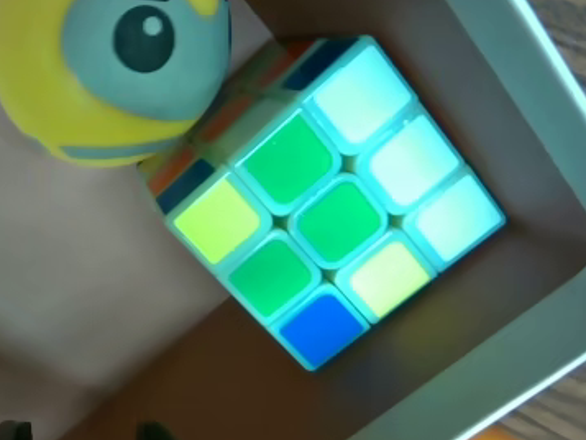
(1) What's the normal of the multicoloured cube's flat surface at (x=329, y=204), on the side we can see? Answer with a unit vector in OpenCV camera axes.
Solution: x=0.35, y=0.30, z=-0.89
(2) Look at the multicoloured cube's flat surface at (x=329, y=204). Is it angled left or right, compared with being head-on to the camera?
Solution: Right.
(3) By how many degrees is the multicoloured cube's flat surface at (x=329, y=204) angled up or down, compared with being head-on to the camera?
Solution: 18 degrees down.
